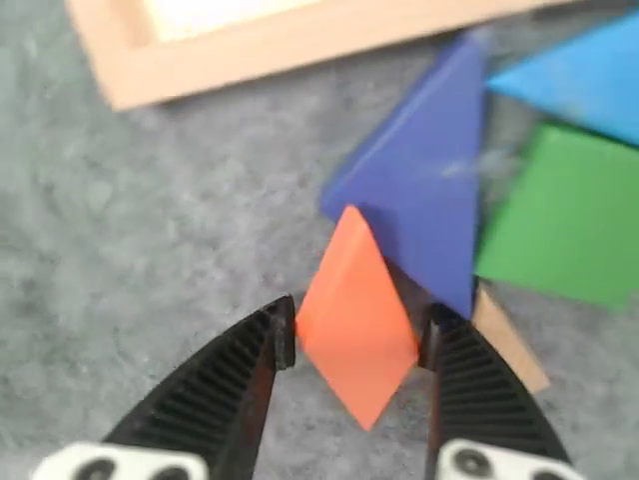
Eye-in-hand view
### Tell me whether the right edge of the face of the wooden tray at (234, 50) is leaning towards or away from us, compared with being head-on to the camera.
towards

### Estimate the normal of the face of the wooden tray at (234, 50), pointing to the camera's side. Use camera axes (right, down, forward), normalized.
x=-0.09, y=0.48, z=-0.87

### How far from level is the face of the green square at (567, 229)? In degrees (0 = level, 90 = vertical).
3°

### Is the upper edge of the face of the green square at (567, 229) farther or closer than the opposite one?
closer

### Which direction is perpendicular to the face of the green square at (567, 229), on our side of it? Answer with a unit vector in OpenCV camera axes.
x=-0.13, y=0.48, z=-0.87

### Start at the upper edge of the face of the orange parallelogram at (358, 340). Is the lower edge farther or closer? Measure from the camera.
farther

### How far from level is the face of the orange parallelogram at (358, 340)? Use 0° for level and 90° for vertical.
9°

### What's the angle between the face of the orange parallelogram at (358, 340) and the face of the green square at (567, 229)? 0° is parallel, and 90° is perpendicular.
12°

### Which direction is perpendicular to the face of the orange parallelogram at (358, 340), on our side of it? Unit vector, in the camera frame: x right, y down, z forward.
x=0.06, y=0.42, z=-0.91

